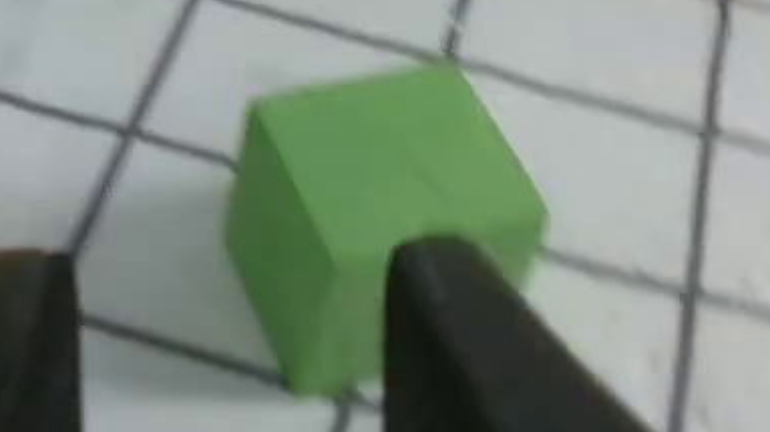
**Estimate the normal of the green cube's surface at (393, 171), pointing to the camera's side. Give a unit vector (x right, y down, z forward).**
[0.17, -0.64, -0.75]

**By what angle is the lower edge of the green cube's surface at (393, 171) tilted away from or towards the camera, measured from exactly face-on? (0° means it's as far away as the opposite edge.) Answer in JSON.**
{"direction": "towards", "degrees": 42}

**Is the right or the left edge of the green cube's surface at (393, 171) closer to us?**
left

